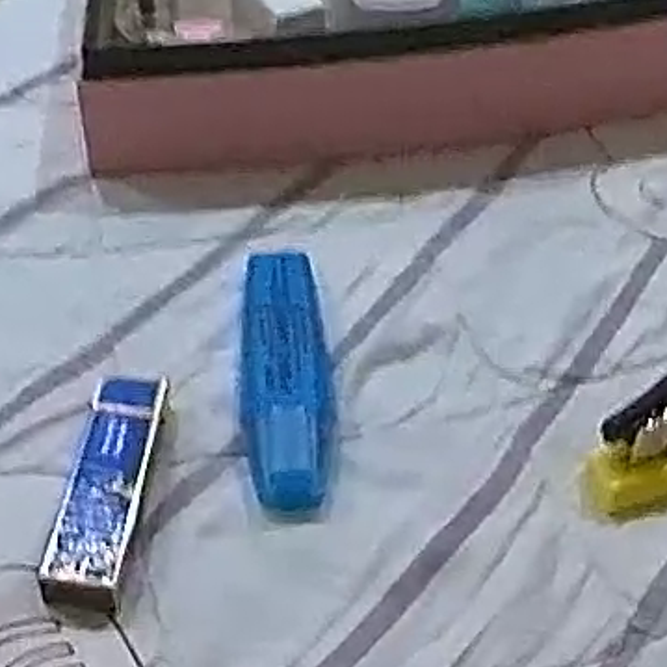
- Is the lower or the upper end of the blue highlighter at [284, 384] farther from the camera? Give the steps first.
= Ends: upper [275, 252]; lower [293, 514]
Axis, lower to upper (right, down, forward): [-0.09, -0.72, 0.69]
Result: upper
